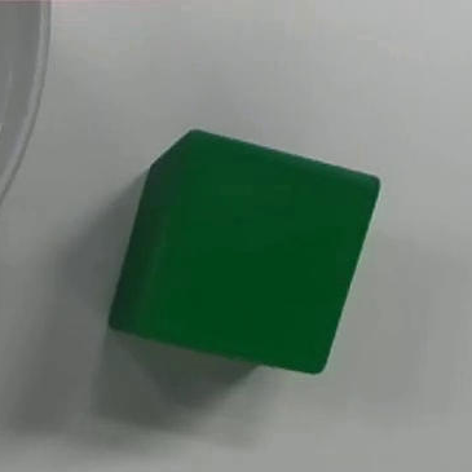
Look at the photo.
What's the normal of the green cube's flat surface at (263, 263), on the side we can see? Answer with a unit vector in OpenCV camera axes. x=0.21, y=-0.02, z=-0.98
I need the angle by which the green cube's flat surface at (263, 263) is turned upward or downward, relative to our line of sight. 0 deg.
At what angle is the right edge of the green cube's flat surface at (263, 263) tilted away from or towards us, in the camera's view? 14 deg away.
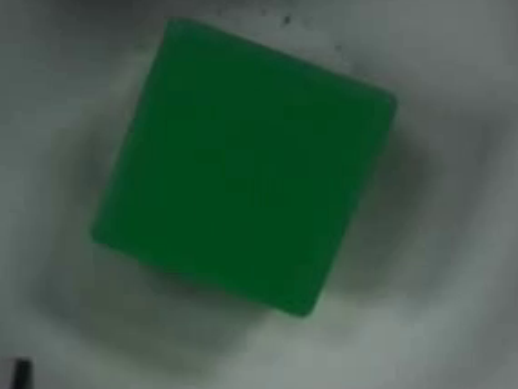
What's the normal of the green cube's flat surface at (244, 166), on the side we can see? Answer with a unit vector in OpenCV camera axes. x=0.04, y=0.26, z=-0.96
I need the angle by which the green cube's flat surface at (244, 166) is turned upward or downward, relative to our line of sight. 14 deg down.
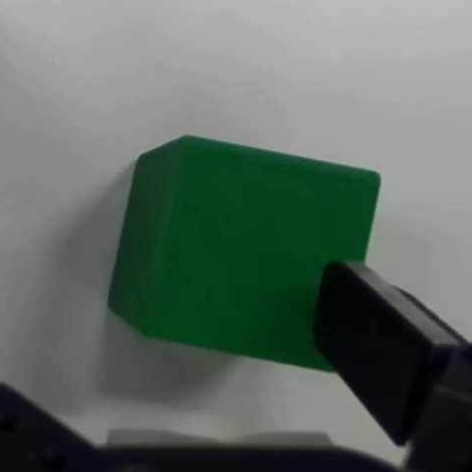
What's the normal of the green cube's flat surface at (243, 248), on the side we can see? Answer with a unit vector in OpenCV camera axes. x=0.24, y=0.04, z=-0.97
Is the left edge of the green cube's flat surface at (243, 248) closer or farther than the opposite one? Closer.
